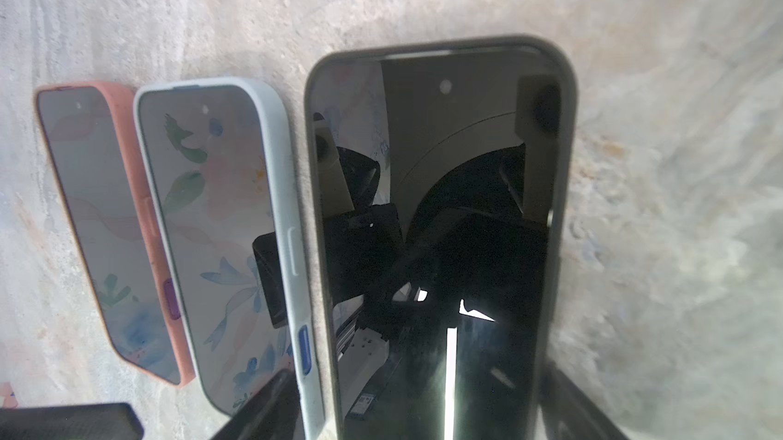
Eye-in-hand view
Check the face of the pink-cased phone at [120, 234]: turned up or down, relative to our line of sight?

down

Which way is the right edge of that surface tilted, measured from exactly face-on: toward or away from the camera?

toward the camera

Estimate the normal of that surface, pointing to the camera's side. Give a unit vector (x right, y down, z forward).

[-0.47, 0.29, -0.84]

